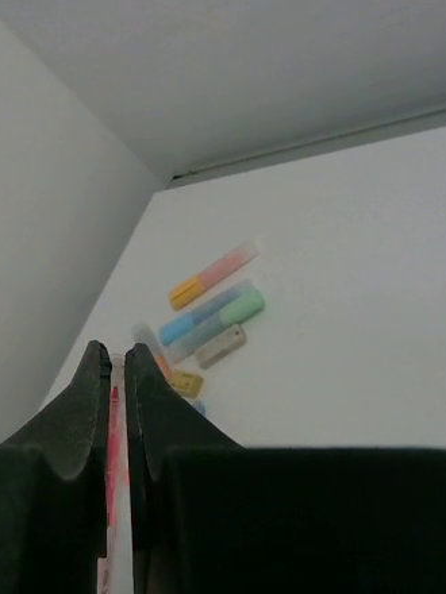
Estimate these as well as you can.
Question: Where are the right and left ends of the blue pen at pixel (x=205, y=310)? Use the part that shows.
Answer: (x=251, y=281) and (x=160, y=339)

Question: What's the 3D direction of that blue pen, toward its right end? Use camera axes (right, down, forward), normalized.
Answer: [0.82, -0.54, -0.20]

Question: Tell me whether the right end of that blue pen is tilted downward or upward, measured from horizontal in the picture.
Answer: Upward.

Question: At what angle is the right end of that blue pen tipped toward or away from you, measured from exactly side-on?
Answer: 14° toward me.

